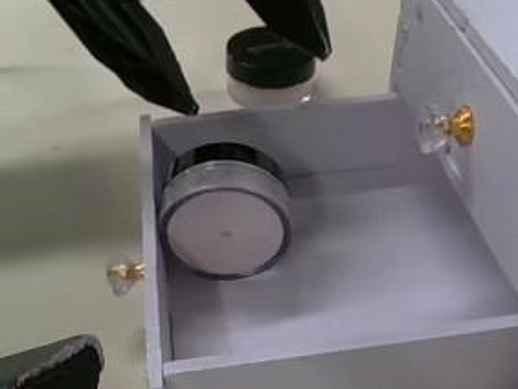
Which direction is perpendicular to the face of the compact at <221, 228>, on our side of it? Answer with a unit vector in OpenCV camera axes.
[0.04, 0.68, -0.73]

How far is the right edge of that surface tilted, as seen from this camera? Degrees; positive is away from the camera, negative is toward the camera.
1

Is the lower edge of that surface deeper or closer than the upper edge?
Deeper

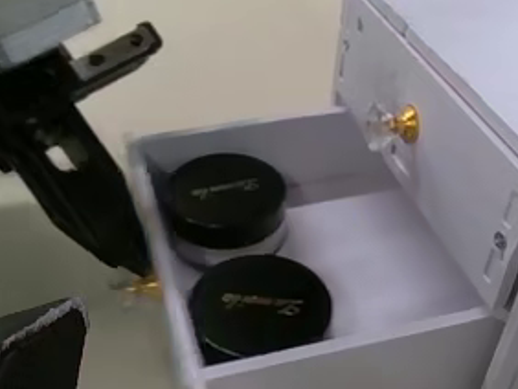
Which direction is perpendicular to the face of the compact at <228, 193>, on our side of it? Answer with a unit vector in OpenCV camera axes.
[0.06, -0.71, -0.70]

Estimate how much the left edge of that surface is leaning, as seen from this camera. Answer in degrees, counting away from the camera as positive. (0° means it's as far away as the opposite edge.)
-2

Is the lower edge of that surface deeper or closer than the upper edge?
Closer

